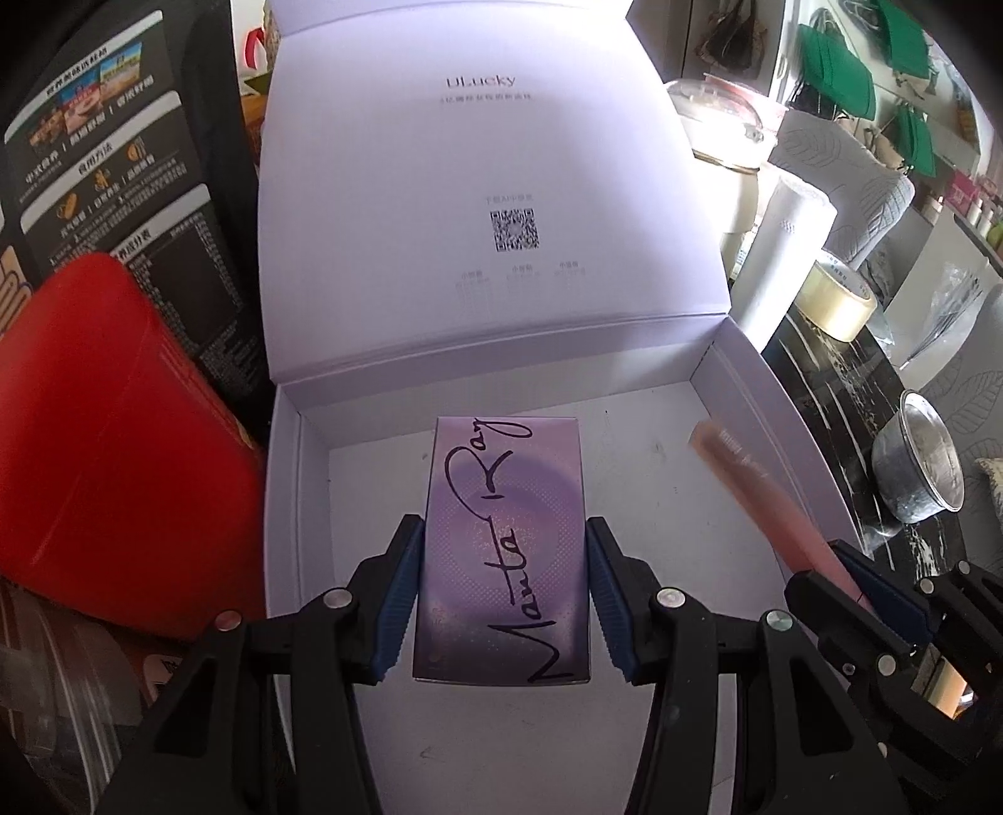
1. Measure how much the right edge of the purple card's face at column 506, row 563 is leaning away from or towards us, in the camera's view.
Away by 2 deg
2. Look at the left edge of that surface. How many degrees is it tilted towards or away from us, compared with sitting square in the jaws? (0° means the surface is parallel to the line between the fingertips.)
0 deg
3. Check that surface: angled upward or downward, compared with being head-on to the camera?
Up
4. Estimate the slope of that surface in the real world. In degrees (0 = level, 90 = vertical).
1 deg
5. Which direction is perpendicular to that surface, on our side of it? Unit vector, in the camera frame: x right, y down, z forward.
(0.01, -0.57, -0.82)
